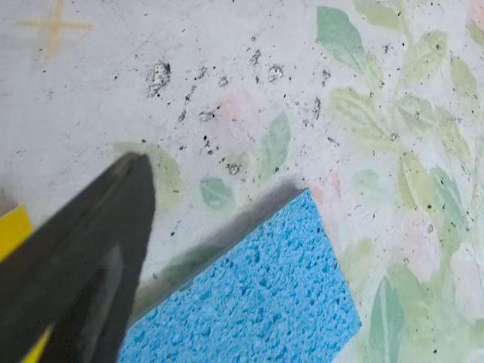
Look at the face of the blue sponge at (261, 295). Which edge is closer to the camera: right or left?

Left

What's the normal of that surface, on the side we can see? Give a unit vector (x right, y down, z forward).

x=0.33, y=0.00, z=-0.94

